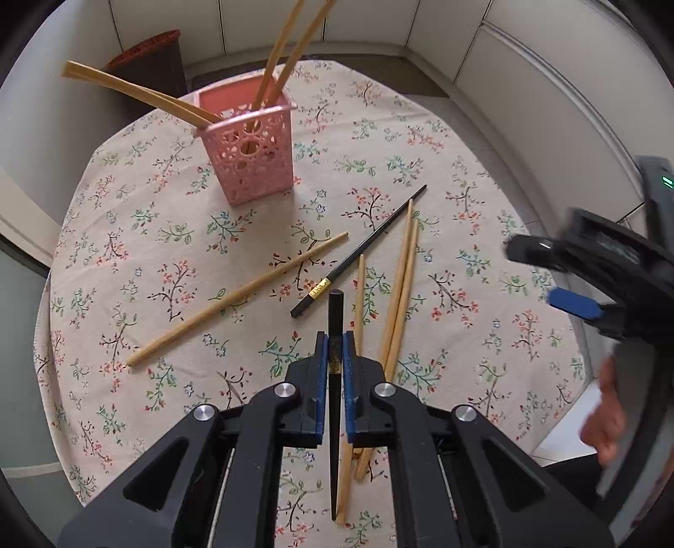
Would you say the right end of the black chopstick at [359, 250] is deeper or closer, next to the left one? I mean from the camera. deeper
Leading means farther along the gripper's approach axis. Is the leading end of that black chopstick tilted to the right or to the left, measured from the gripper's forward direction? to the right
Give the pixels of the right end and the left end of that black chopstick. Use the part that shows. [426, 185] and [291, 316]
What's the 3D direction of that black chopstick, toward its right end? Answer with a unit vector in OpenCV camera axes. x=0.67, y=-0.66, z=0.34
